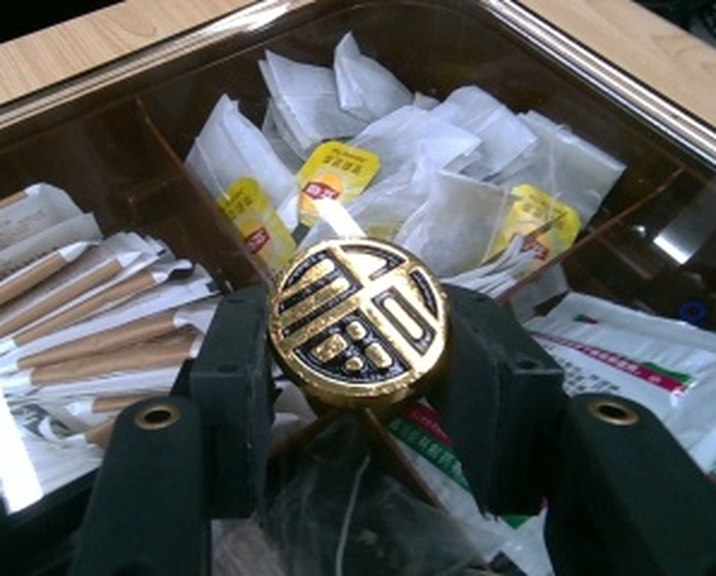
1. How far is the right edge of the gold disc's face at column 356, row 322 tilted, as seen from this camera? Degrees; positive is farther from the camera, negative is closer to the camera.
-2
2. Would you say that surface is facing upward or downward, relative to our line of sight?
up
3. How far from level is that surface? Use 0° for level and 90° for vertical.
5 degrees
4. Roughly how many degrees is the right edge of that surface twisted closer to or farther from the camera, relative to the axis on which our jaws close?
6 degrees closer
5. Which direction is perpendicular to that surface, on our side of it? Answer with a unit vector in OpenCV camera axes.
(-0.02, -0.58, -0.82)
